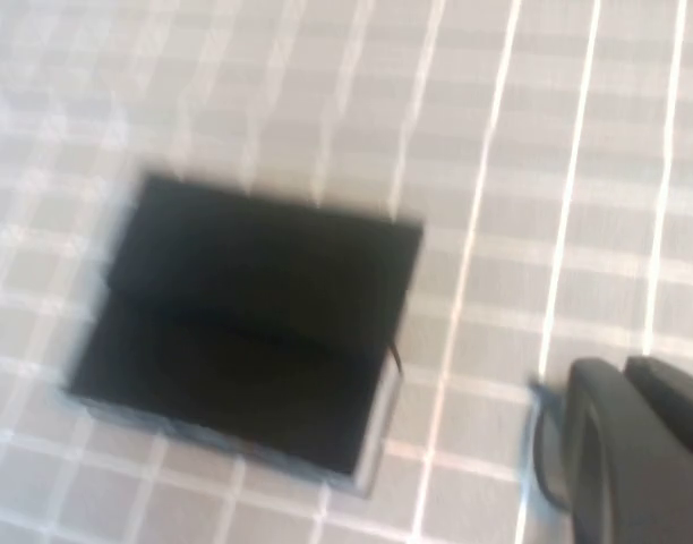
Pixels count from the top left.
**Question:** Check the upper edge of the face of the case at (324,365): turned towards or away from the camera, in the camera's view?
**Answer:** away from the camera

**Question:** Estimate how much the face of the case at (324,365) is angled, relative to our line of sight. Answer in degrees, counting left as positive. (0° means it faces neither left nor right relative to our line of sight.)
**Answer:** 15

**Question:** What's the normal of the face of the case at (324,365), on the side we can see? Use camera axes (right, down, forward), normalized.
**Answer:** [-0.23, -0.33, -0.92]

